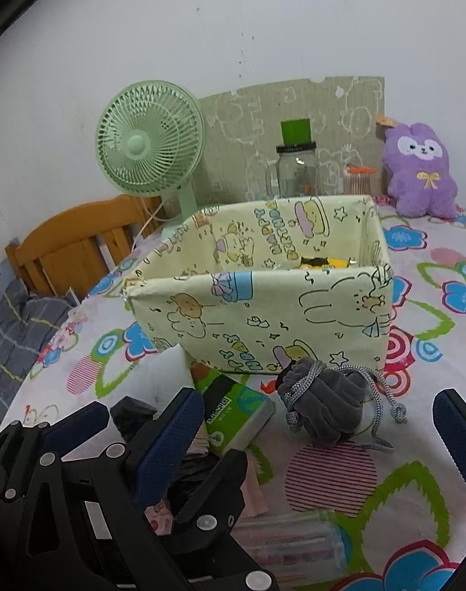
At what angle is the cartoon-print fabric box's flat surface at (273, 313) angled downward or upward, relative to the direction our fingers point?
27 deg down
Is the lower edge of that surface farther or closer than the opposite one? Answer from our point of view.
farther
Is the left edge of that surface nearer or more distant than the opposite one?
more distant
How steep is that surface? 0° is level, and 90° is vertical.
88 deg
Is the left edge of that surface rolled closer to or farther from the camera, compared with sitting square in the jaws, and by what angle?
4 deg farther
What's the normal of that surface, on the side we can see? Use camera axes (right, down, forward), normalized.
(-0.29, 0.62, -0.73)
